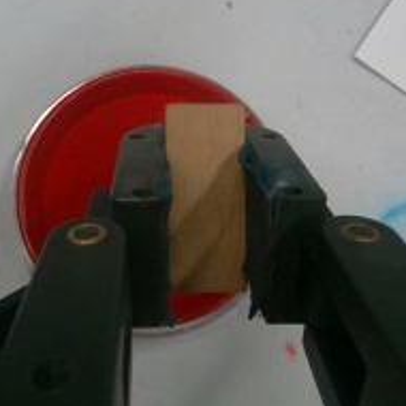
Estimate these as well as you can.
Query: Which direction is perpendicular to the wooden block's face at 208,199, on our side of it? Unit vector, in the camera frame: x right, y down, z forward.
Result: [0.14, 0.10, -0.98]
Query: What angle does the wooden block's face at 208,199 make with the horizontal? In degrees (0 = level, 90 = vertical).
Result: 16 deg
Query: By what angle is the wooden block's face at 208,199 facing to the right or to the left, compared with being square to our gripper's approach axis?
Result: right by 5 deg
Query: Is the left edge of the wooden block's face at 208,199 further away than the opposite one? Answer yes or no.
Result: no
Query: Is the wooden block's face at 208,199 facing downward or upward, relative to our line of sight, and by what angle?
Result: down by 6 deg
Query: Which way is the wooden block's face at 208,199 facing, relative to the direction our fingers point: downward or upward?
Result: up
